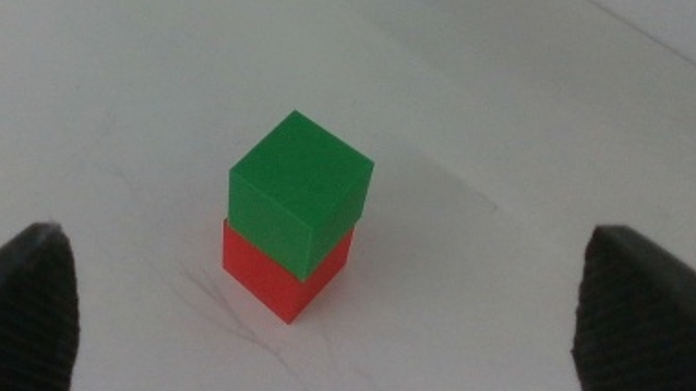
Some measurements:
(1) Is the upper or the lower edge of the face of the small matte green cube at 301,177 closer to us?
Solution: lower
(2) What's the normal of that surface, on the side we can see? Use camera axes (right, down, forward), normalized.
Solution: [0.10, -0.48, -0.87]
